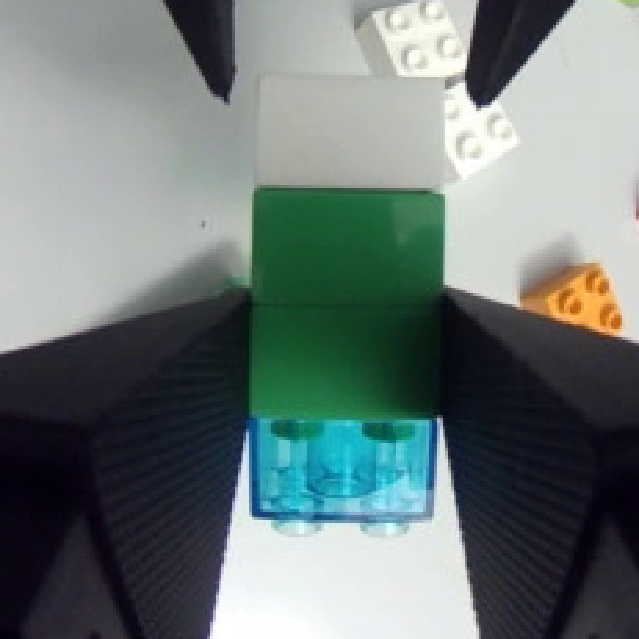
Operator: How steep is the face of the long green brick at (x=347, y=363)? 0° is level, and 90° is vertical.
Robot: 18 deg
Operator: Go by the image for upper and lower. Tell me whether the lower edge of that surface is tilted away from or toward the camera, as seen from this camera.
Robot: Away
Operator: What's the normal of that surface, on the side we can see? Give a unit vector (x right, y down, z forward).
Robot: x=-0.03, y=0.09, z=-1.00
